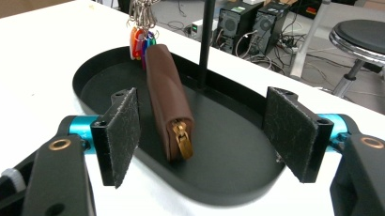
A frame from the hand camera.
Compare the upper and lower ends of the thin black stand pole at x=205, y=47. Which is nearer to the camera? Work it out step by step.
Ends: upper x=210, y=0; lower x=201, y=88
Axis, lower to upper (right, down, forward): [0.05, -0.71, -0.70]
Result: upper
